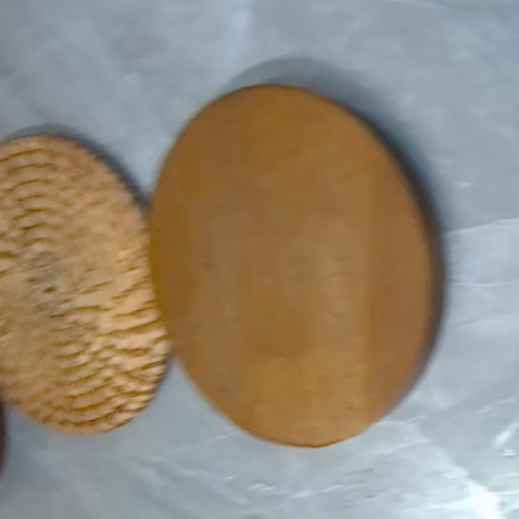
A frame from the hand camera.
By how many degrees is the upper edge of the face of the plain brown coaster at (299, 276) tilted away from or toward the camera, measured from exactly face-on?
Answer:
7 degrees toward
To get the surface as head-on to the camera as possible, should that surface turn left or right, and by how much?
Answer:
Turn it 43 degrees right
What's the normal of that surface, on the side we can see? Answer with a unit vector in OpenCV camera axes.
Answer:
x=-0.72, y=0.07, z=-0.69
